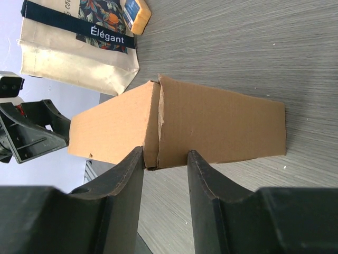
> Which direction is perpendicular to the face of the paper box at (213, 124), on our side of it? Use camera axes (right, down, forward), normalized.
x=0.57, y=-0.02, z=-0.82
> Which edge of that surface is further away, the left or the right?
Right.
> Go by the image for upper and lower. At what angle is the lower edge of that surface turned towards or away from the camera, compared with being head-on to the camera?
2° towards.
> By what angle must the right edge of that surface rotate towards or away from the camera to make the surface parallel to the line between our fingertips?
Turn it 35° towards the camera.
